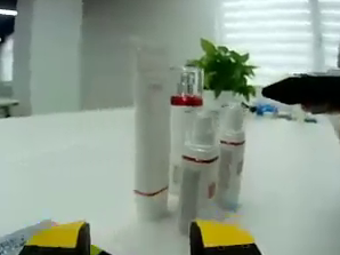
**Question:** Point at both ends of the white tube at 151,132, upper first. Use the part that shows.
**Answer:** 150,46 and 150,219

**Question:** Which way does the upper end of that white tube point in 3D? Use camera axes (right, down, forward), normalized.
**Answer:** x=0.01, y=-0.98, z=-0.19

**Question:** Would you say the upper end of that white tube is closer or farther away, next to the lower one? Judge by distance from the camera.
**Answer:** Closer

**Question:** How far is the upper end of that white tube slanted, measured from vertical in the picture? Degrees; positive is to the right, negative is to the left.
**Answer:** 0

